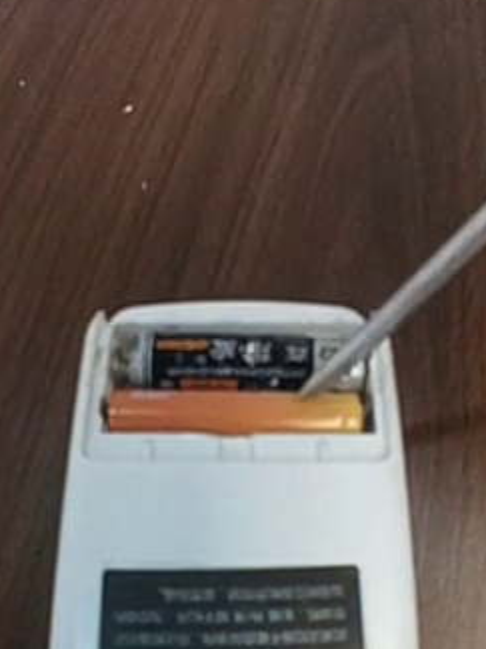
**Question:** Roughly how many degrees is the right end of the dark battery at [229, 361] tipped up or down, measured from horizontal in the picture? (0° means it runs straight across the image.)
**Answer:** Down by 1°

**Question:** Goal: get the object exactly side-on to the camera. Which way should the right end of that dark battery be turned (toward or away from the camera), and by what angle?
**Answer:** 0°

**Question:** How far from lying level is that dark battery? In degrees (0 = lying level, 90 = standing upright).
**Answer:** 9°

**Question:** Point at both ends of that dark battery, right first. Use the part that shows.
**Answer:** [344, 364] and [114, 360]

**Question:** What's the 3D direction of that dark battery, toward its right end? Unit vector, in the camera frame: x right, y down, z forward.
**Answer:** x=1.00, y=0.02, z=0.02

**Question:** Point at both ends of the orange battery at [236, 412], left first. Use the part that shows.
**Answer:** [108, 410] and [363, 414]

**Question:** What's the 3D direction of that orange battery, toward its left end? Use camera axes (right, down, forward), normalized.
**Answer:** x=-1.00, y=-0.02, z=-0.02

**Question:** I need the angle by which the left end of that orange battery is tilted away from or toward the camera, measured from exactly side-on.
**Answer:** Toward by 1°

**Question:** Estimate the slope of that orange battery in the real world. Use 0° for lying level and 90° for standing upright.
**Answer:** 9°

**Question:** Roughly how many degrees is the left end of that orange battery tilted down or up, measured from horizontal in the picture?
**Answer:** Up by 1°

